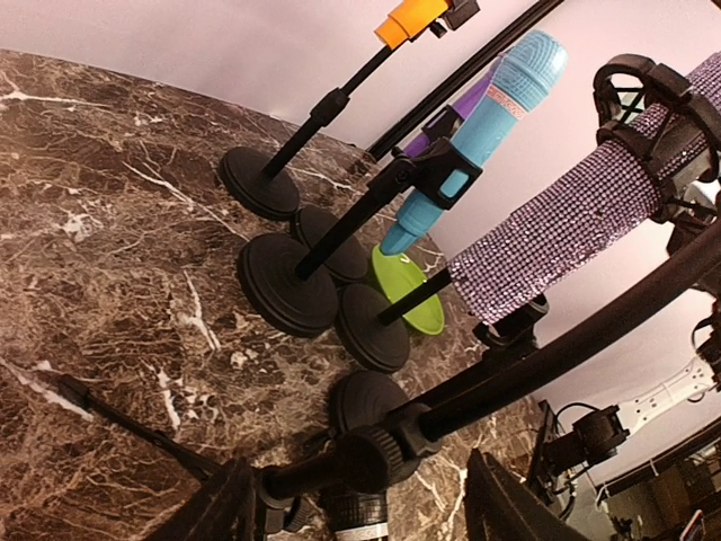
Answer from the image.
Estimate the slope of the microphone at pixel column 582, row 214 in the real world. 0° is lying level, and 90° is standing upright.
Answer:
89 deg
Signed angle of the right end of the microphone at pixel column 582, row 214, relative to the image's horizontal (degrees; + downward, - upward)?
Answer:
-37
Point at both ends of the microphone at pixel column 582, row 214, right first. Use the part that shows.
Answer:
column 695, row 122 and column 463, row 299
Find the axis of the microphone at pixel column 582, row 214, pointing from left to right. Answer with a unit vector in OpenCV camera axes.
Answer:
(0.71, -0.56, -0.44)
